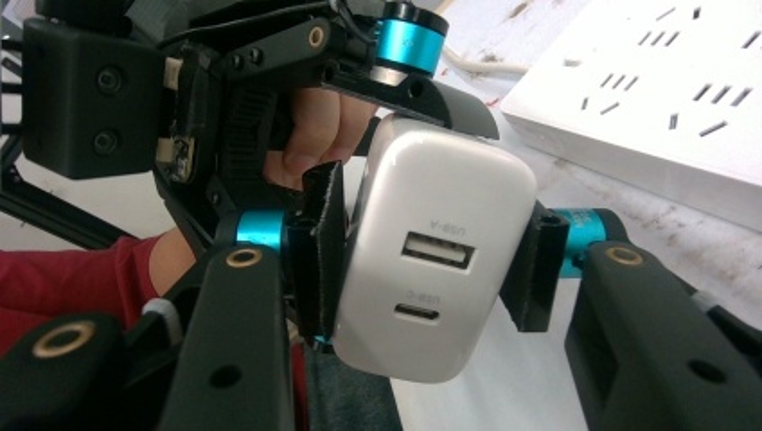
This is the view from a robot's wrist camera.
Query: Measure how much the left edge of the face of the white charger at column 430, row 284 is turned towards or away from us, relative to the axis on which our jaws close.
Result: 1 degree away from us
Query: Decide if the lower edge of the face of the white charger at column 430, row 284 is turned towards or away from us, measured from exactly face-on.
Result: away from us
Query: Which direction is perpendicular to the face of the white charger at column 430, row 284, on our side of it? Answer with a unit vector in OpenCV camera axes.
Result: x=-0.01, y=0.27, z=-0.96
